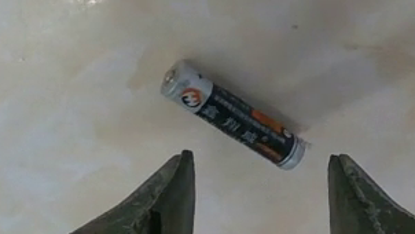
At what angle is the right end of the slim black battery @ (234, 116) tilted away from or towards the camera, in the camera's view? Away by 24°.
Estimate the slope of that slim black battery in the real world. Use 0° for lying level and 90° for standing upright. 1°.
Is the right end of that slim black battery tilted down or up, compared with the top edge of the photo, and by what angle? Down by 32°.
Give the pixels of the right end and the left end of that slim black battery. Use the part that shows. (302, 158) and (166, 73)
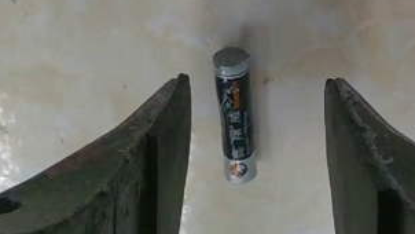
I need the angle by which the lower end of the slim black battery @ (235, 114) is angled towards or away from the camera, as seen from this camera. Away by 39°.
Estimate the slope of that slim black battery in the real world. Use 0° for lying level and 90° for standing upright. 2°.
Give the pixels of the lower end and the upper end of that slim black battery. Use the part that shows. (241, 183) and (230, 47)
